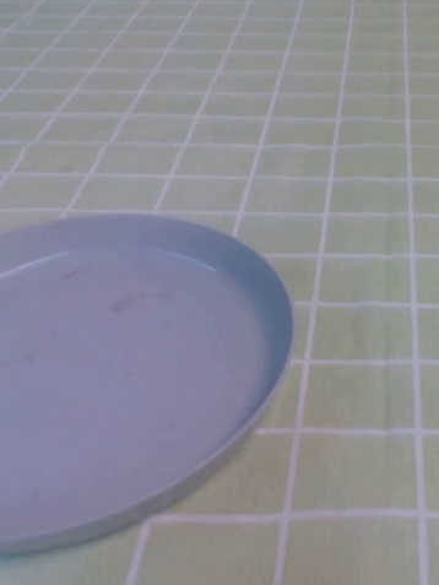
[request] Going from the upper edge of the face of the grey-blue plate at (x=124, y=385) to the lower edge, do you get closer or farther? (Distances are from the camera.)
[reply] closer
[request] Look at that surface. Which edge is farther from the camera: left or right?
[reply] the left edge
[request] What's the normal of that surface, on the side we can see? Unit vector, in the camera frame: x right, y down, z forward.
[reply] (-0.14, -0.77, -0.62)
